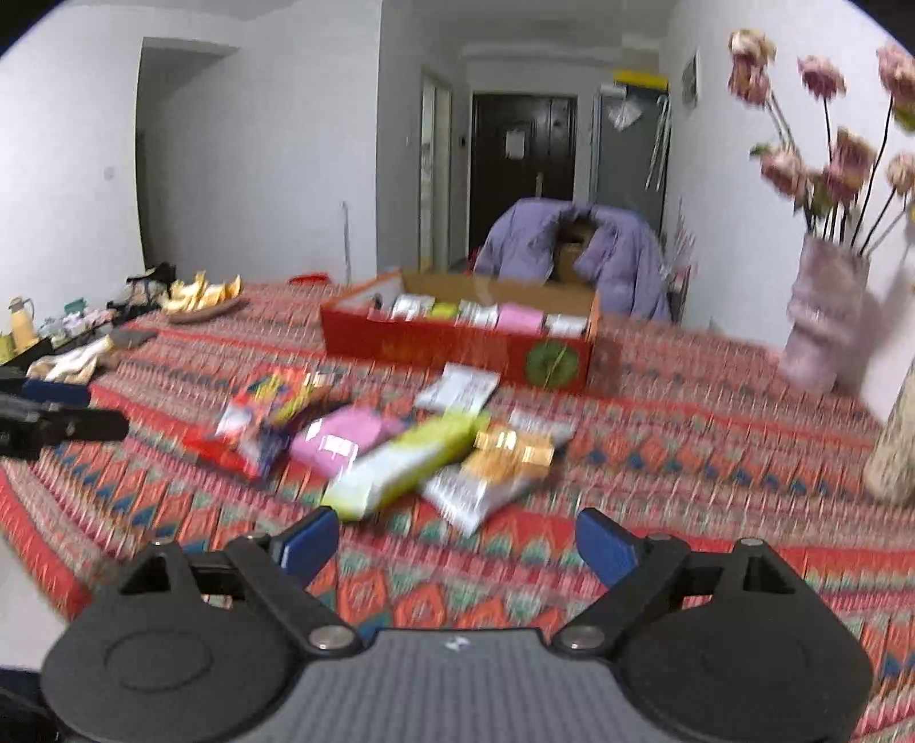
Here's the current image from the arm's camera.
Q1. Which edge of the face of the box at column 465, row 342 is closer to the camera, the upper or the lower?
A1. The upper edge

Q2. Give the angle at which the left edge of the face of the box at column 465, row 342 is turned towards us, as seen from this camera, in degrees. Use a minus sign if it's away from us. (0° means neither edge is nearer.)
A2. -19

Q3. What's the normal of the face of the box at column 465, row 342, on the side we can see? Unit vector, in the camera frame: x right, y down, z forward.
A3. [-0.32, 0.41, -0.85]

